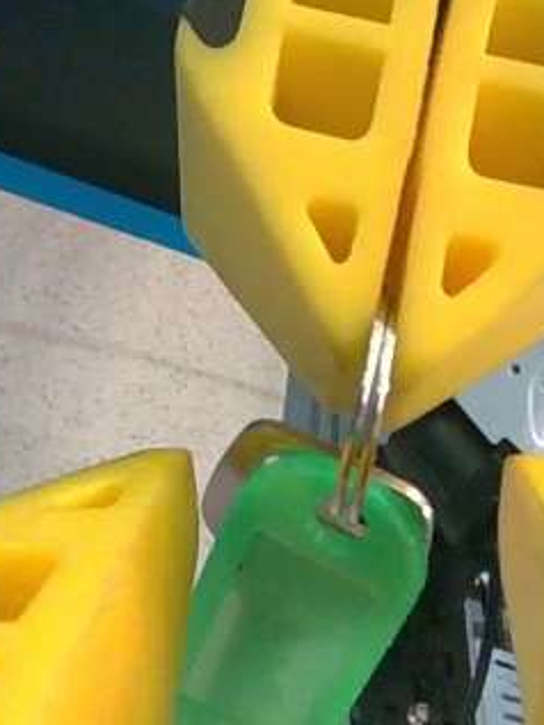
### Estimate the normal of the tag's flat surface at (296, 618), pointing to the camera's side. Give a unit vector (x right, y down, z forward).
(-0.01, 0.45, -0.89)

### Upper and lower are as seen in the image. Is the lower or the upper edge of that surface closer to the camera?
the upper edge

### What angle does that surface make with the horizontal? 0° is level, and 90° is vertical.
76 degrees

